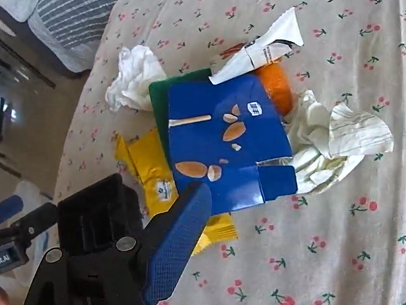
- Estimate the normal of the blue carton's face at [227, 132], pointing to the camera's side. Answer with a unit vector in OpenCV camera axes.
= [-0.12, -0.64, -0.76]
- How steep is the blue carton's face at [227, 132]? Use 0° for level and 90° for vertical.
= 31°
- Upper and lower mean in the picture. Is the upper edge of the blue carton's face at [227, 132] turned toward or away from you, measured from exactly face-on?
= Away from me
